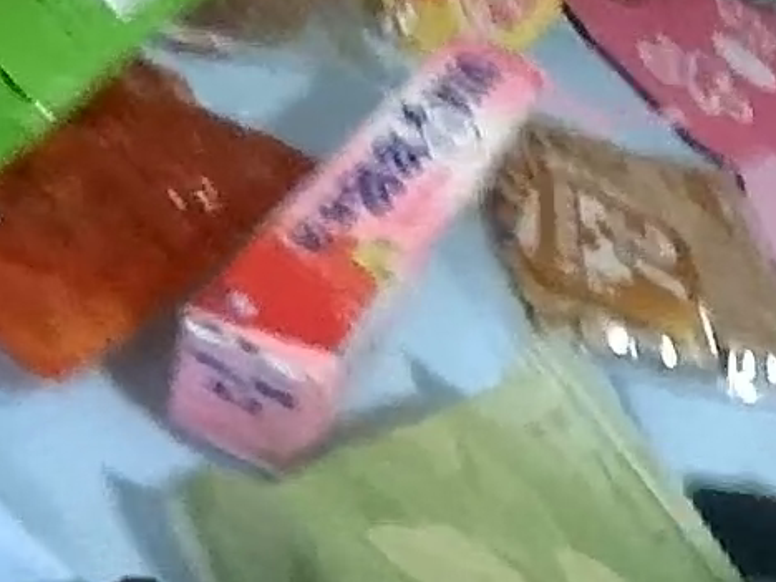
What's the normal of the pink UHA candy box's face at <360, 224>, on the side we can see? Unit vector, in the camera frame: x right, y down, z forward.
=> (0.29, -0.72, -0.63)
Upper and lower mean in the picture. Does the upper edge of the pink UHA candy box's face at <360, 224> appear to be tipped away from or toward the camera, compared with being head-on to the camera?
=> Away from the camera
